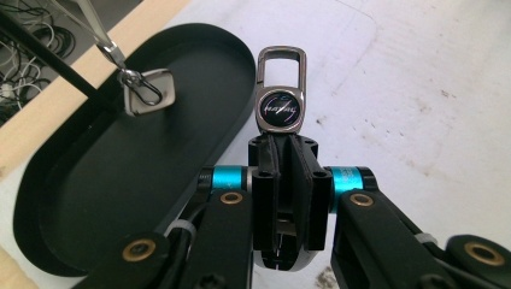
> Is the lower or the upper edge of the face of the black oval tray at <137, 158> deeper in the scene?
upper
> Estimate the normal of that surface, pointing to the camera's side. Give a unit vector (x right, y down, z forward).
[-0.05, -0.34, -0.94]
